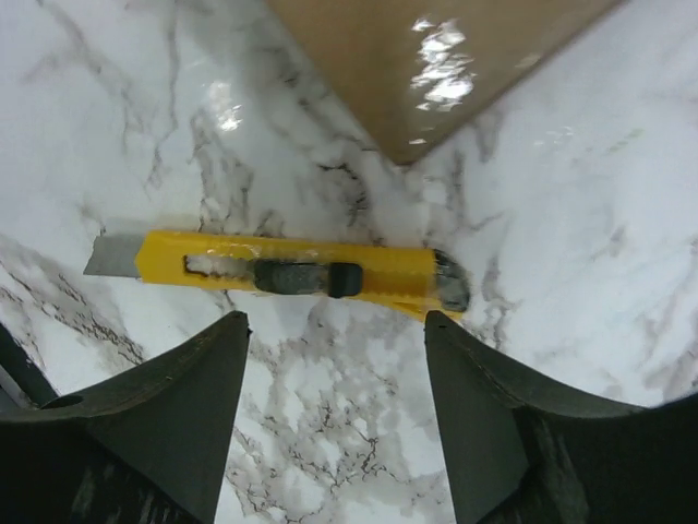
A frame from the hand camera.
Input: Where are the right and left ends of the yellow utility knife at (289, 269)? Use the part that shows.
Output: (470, 287) and (86, 249)
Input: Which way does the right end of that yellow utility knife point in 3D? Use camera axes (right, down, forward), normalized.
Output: [0.99, 0.10, 0.07]
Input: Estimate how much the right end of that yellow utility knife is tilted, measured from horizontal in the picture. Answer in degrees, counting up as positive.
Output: -6
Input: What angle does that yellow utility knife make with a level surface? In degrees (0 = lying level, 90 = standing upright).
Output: 1 deg
